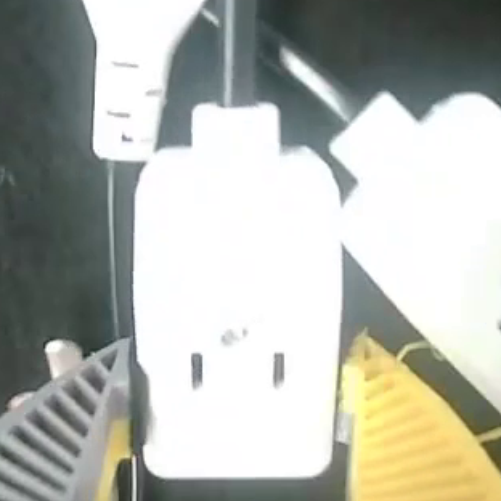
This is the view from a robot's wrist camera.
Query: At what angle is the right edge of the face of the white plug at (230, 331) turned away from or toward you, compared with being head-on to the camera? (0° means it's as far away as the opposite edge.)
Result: Toward me by 3°.
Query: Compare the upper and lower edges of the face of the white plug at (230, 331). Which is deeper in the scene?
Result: The lower edge.
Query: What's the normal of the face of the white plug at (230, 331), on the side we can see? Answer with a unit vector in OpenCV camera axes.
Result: [-0.03, 0.30, -0.95]
